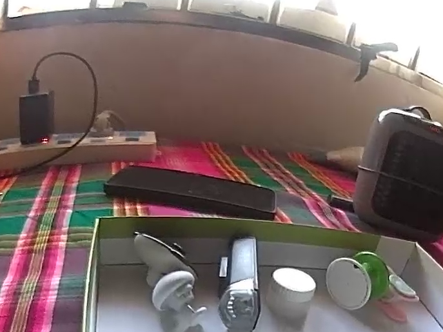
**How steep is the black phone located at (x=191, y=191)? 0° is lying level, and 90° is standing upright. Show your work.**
Ends: left (x=105, y=179); right (x=275, y=209)
Axis, right to left (right, down, forward): (-0.97, -0.20, 0.12)
Up: (0.15, -0.95, -0.27)
Result: 1°

